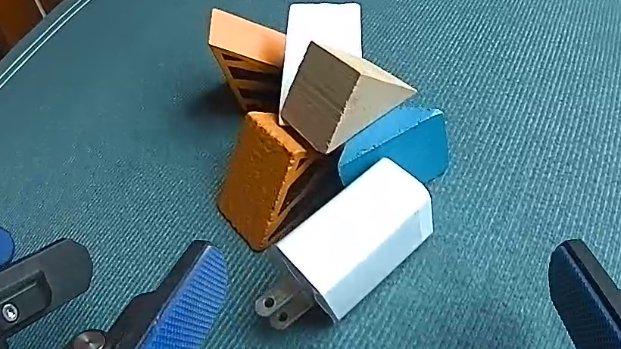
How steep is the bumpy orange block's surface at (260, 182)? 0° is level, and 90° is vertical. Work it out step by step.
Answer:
Normal (right, down, forward): (-0.70, 0.05, -0.71)
Up: (-0.26, -0.58, -0.77)
Result: 45°
